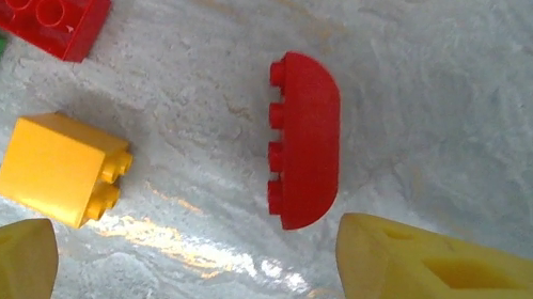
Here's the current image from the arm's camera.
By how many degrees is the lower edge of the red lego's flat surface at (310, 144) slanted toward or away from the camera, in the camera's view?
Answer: 7° away.
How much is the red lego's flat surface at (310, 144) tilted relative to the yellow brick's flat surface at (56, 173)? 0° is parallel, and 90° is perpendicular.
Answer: 2°.
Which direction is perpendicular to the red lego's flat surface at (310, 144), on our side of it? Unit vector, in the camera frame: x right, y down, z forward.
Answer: x=0.03, y=0.14, z=-0.99
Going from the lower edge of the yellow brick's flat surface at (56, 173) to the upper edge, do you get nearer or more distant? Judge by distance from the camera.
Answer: Nearer.
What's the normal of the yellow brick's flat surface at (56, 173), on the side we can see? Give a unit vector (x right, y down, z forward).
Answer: x=0.06, y=0.12, z=-0.99
